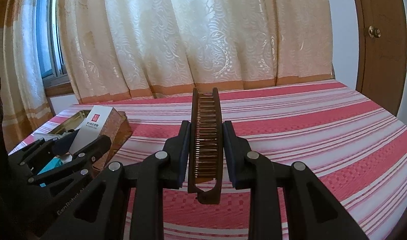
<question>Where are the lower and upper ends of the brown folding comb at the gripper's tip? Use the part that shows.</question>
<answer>[203, 204] and [206, 87]</answer>
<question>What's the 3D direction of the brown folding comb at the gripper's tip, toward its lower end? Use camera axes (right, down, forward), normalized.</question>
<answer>(-0.03, 0.85, -0.53)</answer>
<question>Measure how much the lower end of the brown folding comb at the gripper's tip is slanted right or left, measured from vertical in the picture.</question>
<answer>2° left</answer>
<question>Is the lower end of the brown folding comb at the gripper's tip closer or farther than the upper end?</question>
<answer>closer</answer>
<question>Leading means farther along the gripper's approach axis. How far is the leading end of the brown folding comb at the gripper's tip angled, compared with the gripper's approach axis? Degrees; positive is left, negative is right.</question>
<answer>-2</answer>
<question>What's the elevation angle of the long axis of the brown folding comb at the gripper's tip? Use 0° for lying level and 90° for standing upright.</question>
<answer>26°</answer>
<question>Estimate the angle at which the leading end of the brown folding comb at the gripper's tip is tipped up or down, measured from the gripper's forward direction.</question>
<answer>30° up</answer>
